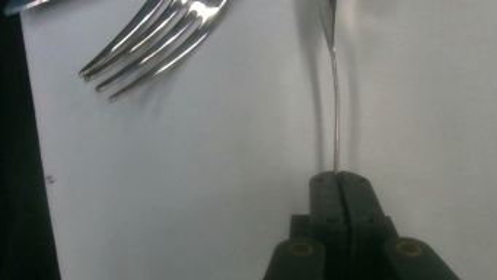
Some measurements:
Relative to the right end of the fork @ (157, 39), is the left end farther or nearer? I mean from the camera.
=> farther
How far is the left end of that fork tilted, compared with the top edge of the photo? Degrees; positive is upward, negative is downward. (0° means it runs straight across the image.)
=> -20
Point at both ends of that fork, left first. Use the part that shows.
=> (75, 69) and (231, 12)
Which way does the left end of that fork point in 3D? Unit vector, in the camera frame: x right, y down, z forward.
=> (-0.93, 0.35, 0.12)
